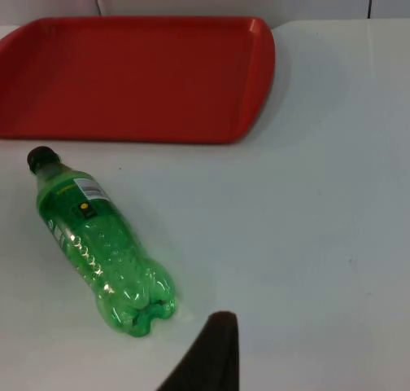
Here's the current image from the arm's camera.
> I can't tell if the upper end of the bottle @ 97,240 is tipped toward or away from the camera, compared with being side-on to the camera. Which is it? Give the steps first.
Ends: upper 36,148; lower 154,328
Axis, lower to upper (right, down, forward): [-0.54, -0.64, 0.54]
Result: Away.
